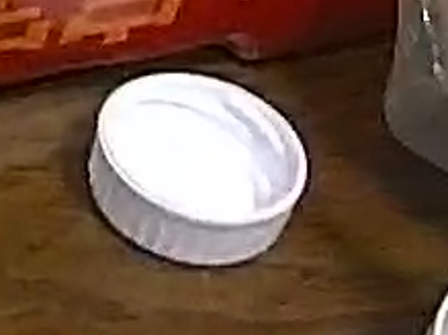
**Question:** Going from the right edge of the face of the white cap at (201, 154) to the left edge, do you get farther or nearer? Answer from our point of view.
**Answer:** Nearer

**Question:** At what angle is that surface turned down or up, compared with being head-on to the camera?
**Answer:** 47° up

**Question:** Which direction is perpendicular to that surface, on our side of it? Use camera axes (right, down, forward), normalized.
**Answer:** x=0.35, y=-0.69, z=-0.64

